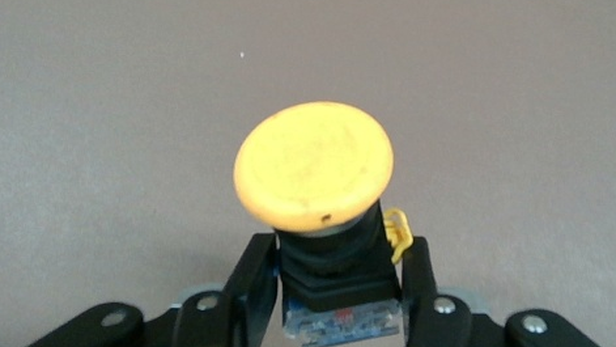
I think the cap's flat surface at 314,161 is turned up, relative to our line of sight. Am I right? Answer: Yes
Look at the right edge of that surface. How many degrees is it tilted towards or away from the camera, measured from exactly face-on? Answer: Towards by 10°
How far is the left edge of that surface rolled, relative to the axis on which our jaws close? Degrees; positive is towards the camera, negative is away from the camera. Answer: -3
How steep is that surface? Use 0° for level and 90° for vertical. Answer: 23°
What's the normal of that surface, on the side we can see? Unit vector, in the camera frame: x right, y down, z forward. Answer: [-0.15, -0.60, -0.79]
